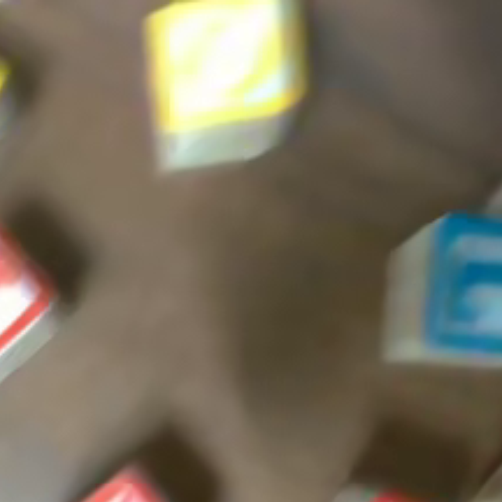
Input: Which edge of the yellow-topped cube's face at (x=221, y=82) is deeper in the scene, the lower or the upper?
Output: the upper edge
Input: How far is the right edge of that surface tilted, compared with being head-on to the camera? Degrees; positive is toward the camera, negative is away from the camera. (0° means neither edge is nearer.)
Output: -4
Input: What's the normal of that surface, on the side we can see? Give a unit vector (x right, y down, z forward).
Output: [0.11, -0.19, -0.98]
